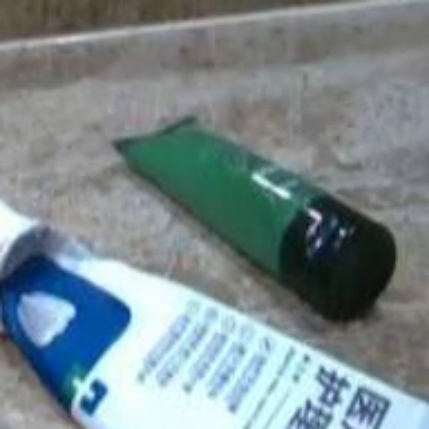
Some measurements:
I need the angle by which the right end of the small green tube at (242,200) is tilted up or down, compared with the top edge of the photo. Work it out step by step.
Ends: right (383,291); left (125,123)
Result: Down by 33°

